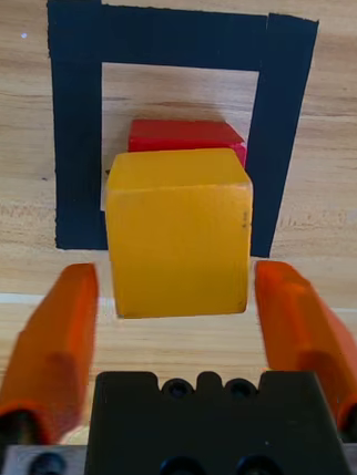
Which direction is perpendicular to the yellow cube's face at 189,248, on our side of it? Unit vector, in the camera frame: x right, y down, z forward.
[0.06, 0.42, -0.90]

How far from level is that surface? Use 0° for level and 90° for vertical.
0°.

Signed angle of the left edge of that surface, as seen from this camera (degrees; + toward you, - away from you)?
5

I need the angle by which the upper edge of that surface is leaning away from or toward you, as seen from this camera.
27° toward.

